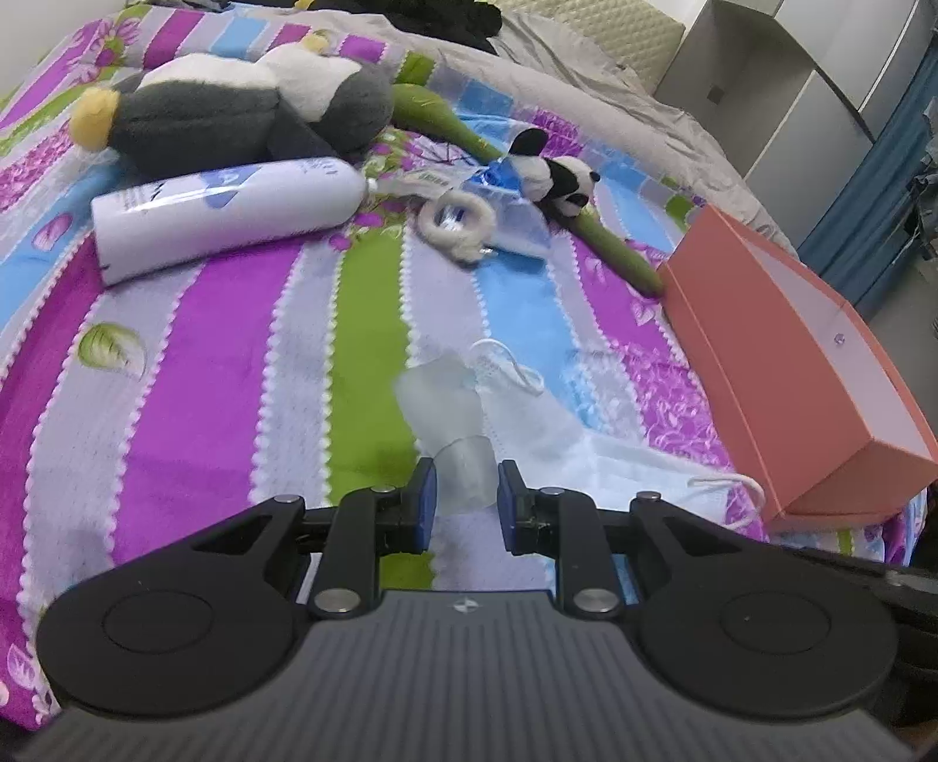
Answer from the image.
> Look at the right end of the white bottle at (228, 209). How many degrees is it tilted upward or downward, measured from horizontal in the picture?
13° up
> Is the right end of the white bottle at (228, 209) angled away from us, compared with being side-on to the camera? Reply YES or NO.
YES
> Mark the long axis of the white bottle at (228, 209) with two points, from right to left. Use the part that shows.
(366, 184) and (95, 249)
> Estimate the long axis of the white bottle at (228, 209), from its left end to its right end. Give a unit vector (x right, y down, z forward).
x=0.65, y=-0.38, z=0.66
